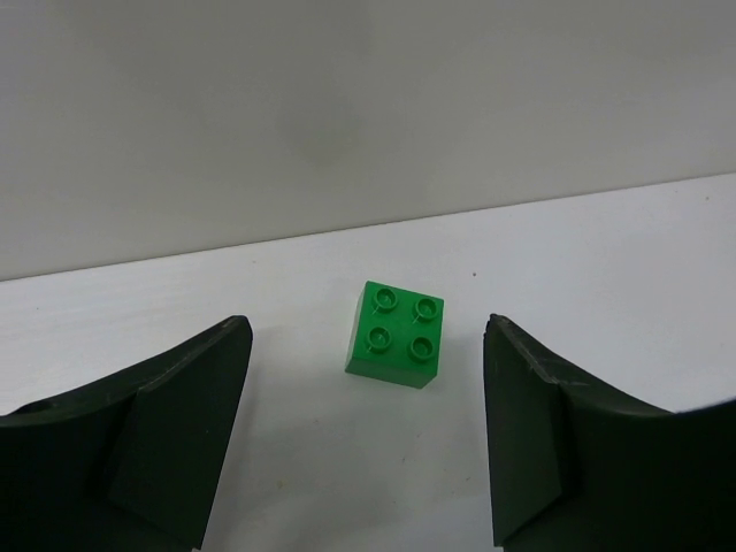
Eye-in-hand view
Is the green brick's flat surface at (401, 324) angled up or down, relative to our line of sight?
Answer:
Up
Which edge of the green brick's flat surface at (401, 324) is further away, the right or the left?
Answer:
Right
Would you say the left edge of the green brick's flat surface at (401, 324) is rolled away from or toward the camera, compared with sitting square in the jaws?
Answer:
Toward
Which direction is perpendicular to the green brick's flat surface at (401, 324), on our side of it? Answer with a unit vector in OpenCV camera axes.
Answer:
[0.20, -0.46, -0.86]
